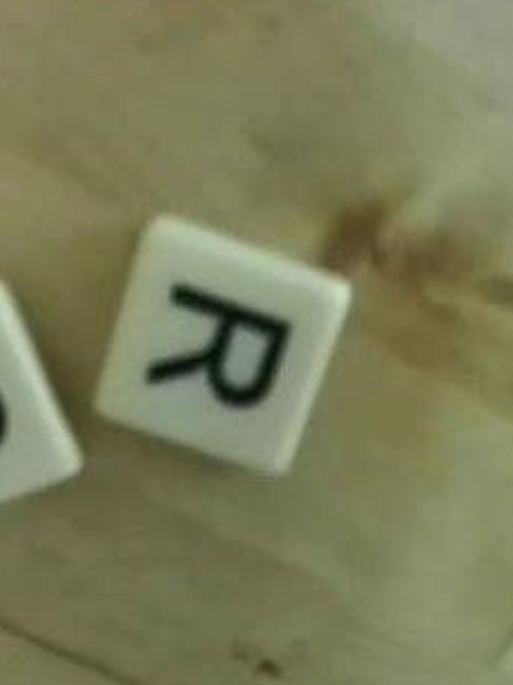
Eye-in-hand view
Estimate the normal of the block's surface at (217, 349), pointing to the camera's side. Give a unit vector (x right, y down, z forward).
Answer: [-0.06, 0.23, -0.97]
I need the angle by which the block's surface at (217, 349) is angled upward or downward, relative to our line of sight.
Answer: 13 degrees downward
